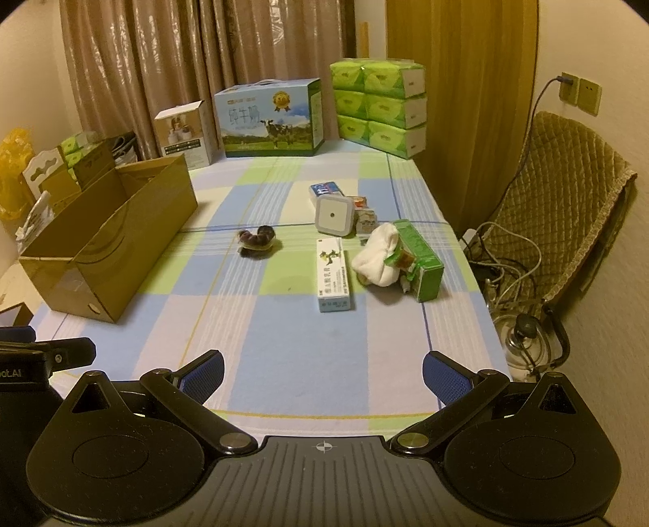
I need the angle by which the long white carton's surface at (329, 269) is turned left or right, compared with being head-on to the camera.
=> 5° left.
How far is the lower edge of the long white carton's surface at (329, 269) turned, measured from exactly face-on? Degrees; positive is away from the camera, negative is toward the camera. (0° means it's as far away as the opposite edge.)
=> -49
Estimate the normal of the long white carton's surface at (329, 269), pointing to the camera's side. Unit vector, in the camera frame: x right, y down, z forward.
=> x=-0.07, y=-0.77, z=-0.63
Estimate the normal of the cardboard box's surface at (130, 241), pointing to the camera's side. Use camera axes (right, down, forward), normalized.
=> x=0.99, y=0.05, z=-0.12
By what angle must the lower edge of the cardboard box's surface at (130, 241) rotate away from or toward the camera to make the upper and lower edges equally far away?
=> Turn it 1° toward the camera.
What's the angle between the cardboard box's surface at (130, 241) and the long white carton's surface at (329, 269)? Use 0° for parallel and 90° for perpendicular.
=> 88°.
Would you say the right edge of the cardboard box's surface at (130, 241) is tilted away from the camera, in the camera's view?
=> Yep.
